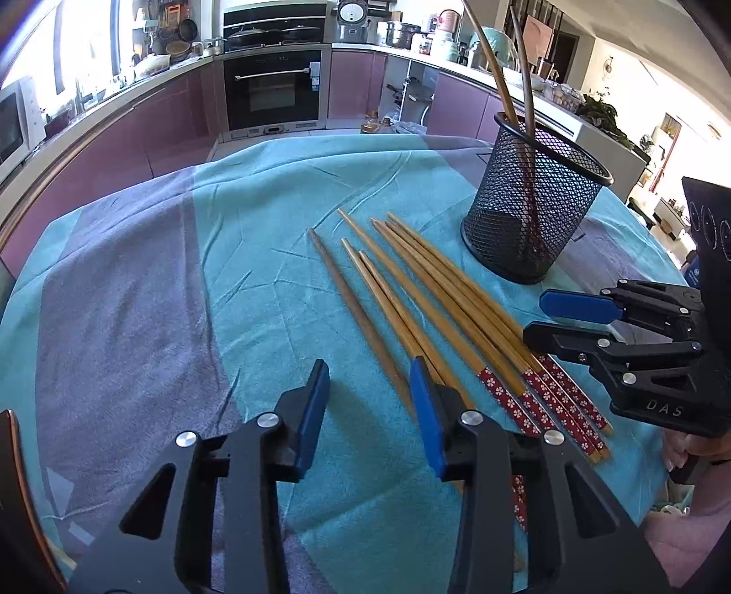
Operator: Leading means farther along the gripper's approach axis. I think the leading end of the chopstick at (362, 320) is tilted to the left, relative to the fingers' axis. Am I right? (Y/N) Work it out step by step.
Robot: Ends: upper (310, 227); lower (415, 411)
Axis, lower to upper (right, down, forward): (-0.45, -0.74, 0.50)
Fingers: (0.00, -0.27, 0.96)
Result: Y
